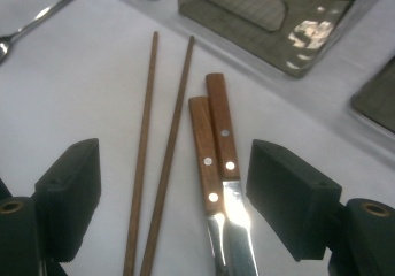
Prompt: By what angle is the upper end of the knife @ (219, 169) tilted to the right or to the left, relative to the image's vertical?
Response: To the left by 9 deg

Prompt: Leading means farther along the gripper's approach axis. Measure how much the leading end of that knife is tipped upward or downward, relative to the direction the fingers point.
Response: Upward by 47 deg

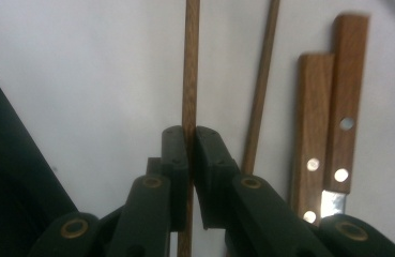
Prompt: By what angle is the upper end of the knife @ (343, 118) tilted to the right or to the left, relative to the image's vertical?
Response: To the right by 5 deg

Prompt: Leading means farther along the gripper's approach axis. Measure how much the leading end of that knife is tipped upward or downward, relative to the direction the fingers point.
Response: Upward by 69 deg

